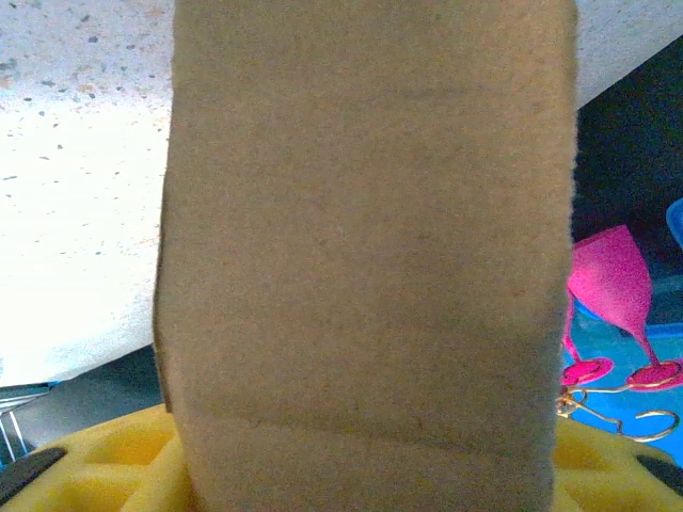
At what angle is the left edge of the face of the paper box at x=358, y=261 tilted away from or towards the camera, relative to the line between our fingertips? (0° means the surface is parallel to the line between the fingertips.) away by 11 degrees
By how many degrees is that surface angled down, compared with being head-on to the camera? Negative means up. 0
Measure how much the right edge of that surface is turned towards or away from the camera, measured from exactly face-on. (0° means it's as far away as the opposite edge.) towards by 10 degrees
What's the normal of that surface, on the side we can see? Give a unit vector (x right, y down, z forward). x=-0.21, y=-0.01, z=-0.98
